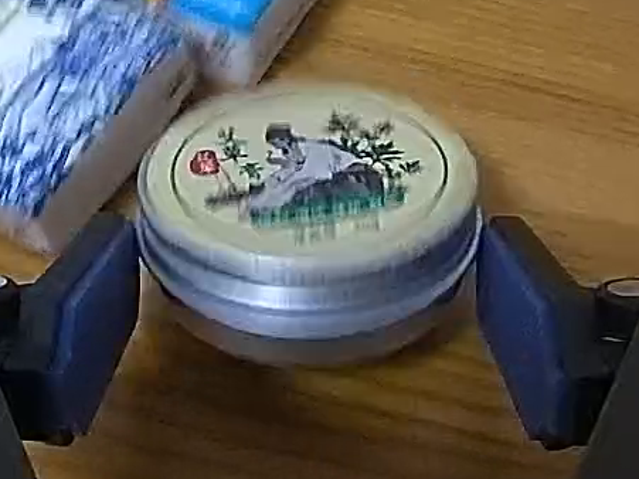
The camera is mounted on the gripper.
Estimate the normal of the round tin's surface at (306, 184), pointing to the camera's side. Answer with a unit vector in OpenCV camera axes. [0.02, -0.70, -0.71]
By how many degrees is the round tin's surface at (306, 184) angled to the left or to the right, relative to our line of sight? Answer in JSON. {"direction": "right", "degrees": 1}
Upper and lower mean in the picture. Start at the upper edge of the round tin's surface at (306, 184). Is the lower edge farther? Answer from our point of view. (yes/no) No
